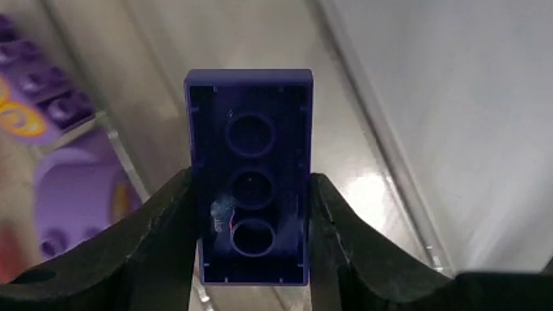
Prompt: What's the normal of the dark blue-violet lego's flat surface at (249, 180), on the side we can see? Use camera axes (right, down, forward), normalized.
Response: [0.01, 0.38, -0.92]

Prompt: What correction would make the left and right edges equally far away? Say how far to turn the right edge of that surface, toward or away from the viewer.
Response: turn it 3 degrees away from the viewer

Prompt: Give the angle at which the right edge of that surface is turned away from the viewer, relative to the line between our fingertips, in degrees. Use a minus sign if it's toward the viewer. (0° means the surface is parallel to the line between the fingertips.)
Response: 1

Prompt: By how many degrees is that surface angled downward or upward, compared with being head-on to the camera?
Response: 25 degrees down

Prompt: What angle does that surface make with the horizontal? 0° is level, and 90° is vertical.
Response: 9 degrees

